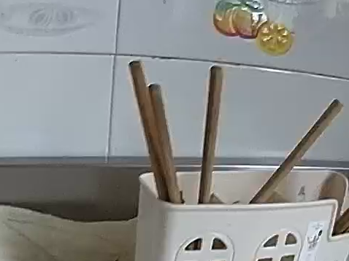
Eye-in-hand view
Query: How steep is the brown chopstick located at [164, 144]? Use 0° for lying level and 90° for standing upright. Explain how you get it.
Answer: Ends: upper [154, 84]; lower [175, 204]
Axis, lower to upper (right, down, forward): x=-0.13, y=-0.83, z=-0.55
Up: x=0.10, y=-0.96, z=-0.24
Result: 66°
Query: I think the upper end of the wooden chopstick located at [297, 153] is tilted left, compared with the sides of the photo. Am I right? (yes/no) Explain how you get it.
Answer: Ends: upper [339, 101]; lower [253, 205]
Result: no
